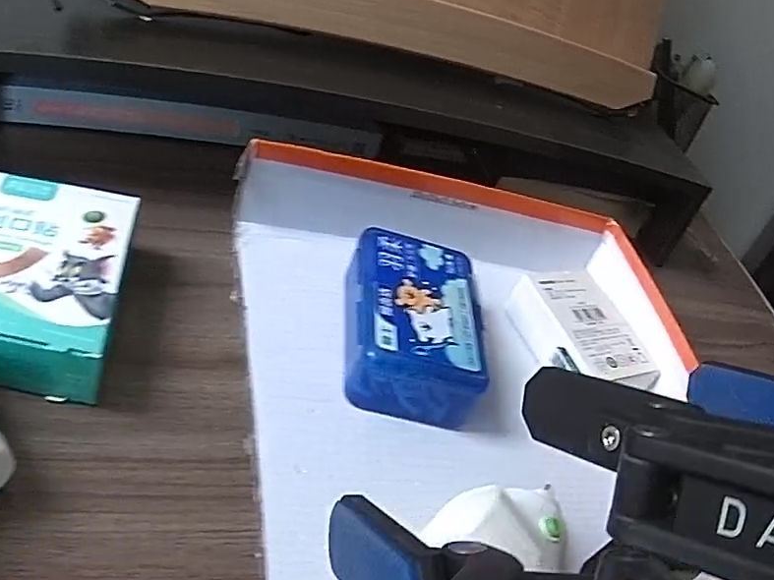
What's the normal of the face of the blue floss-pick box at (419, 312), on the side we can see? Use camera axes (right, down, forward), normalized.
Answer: [0.36, -0.70, -0.62]
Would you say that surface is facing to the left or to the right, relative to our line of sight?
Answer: right
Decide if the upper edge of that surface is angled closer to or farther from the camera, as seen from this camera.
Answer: farther
